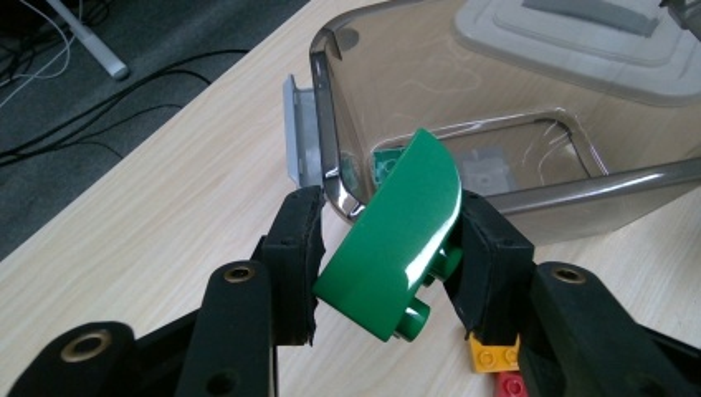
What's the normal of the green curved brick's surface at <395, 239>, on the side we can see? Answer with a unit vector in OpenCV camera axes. (0.02, -0.35, -0.94)
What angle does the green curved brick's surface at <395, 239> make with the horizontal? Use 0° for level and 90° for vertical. 13 degrees
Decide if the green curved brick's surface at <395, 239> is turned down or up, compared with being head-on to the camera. Up
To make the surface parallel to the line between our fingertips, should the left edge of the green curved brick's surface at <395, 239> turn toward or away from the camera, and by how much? Turn it 1 degree away from the camera
